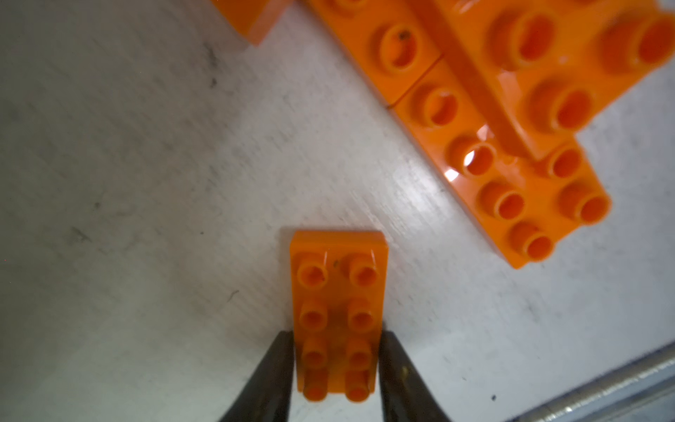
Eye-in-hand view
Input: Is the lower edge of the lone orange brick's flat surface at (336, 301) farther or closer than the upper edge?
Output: Farther
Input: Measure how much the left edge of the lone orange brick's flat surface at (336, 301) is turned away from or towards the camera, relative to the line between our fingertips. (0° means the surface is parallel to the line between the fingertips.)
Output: 0 degrees
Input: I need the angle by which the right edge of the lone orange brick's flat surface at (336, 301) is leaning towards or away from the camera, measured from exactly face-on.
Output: 1 degree away
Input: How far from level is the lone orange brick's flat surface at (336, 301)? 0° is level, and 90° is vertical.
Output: 1 degree
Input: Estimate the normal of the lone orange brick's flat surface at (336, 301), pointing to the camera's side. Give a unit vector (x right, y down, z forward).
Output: (0.02, 0.33, -0.94)
